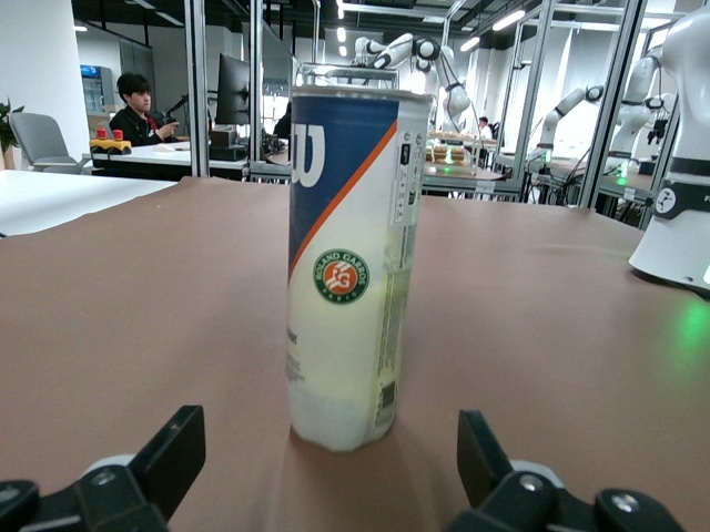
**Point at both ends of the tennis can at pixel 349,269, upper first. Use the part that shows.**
360,87 and 338,450

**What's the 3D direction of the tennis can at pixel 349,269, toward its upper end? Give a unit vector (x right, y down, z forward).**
[0.06, -0.94, -0.34]

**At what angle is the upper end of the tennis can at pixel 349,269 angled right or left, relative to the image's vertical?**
Right by 3°

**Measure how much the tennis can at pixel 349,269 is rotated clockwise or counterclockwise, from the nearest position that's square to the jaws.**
Clockwise by 5°

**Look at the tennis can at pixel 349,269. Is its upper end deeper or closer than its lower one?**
Closer

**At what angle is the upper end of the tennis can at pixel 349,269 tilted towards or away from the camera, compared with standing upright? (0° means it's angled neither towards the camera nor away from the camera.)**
Towards by 1°

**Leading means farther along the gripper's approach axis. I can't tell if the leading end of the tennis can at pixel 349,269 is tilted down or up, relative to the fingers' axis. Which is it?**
Down

